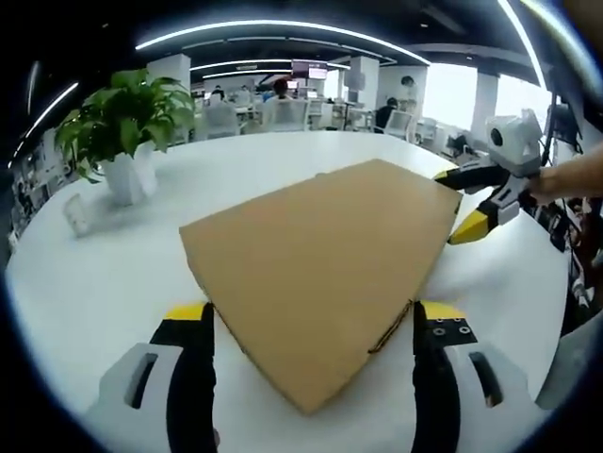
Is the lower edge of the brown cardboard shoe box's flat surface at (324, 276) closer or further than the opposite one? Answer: closer
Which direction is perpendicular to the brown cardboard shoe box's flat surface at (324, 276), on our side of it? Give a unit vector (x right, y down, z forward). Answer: x=0.01, y=-0.78, z=-0.62
